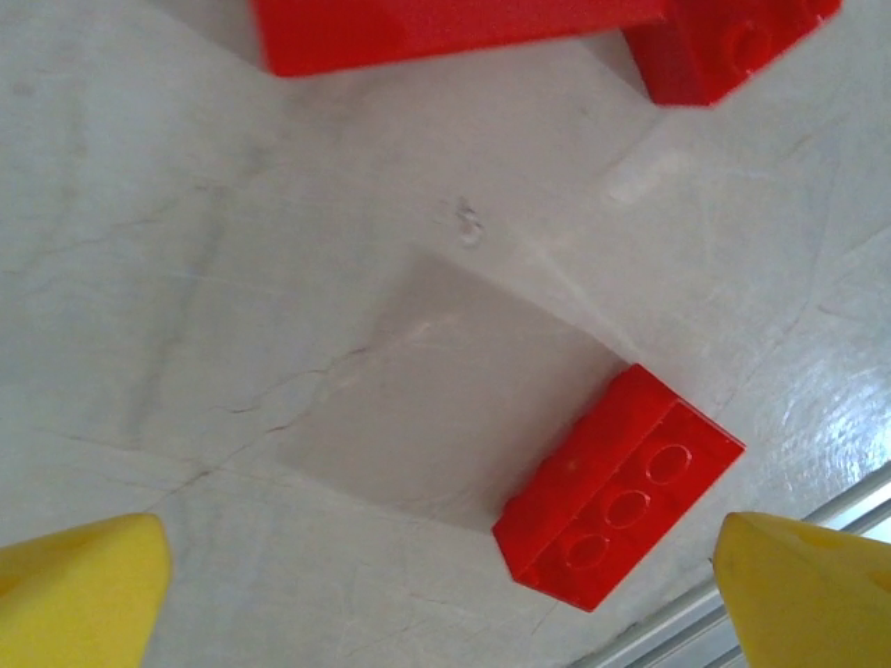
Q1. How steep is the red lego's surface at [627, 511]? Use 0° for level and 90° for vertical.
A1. 4°

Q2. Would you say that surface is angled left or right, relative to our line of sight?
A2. right

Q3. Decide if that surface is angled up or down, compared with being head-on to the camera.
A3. down

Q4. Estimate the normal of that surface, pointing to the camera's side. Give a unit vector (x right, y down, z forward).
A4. [0.19, 0.34, -0.92]

